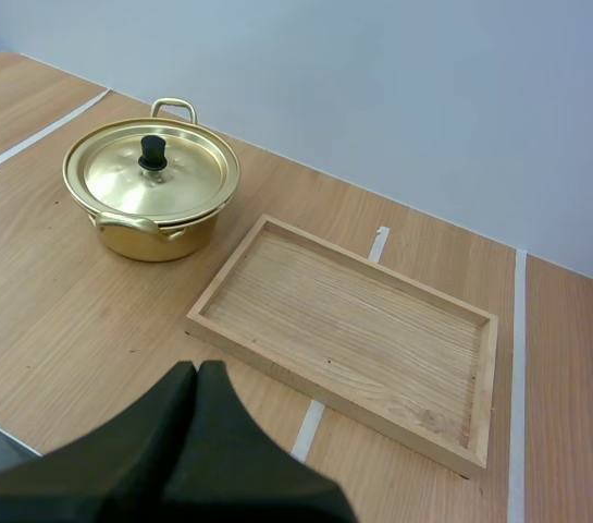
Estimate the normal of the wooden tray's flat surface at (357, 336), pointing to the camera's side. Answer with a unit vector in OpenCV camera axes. x=0.21, y=-0.65, z=-0.73
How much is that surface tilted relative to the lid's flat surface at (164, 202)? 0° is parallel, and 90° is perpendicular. 1°
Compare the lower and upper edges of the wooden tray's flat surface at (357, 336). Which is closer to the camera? lower
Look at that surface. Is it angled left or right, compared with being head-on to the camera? right
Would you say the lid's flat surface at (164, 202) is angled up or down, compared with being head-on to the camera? up
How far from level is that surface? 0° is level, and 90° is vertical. 1°
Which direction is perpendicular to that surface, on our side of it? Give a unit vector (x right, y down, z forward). x=0.20, y=-0.66, z=-0.72
